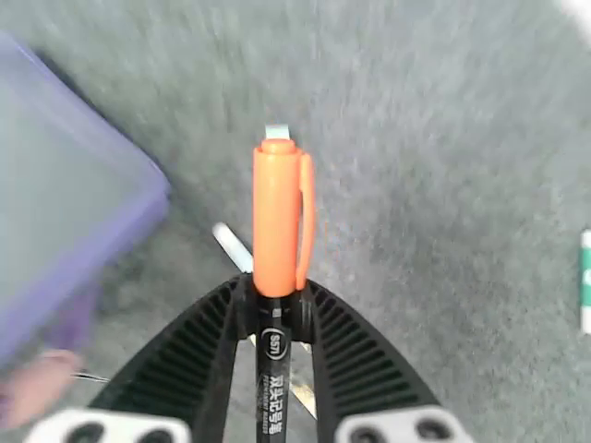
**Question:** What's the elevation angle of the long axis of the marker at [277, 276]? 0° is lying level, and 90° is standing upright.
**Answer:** 20 degrees

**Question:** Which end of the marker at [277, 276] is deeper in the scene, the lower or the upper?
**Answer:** The lower end

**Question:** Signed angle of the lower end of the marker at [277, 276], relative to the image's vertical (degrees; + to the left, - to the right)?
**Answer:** 3

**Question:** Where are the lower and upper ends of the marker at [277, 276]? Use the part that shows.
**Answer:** [267, 442] and [286, 126]

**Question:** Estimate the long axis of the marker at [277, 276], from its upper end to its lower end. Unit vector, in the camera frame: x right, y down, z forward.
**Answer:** x=-0.07, y=0.95, z=0.32

